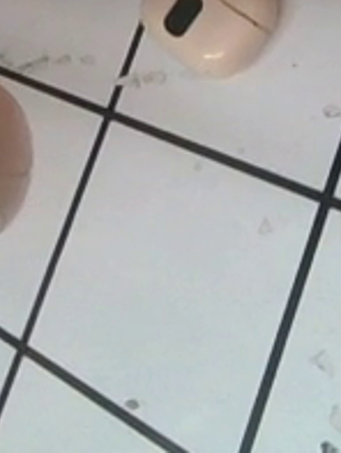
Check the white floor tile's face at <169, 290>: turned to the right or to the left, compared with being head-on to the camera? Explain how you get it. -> Normal (right, down, forward): [-0.48, -0.11, -0.87]
Result: To the left
